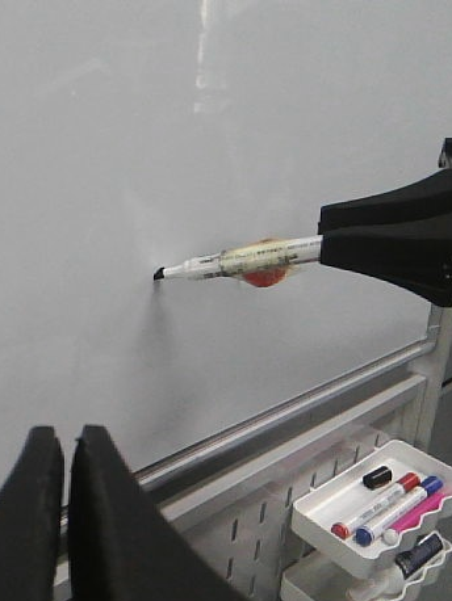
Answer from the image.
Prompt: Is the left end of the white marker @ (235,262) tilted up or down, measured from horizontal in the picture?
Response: down

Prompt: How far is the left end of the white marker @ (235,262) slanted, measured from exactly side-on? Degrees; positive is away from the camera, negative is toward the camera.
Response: 28

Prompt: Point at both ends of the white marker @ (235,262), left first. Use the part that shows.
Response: (154,277) and (323,247)

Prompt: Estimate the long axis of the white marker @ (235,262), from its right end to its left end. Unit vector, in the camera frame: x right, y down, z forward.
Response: x=-0.87, y=0.12, z=0.49

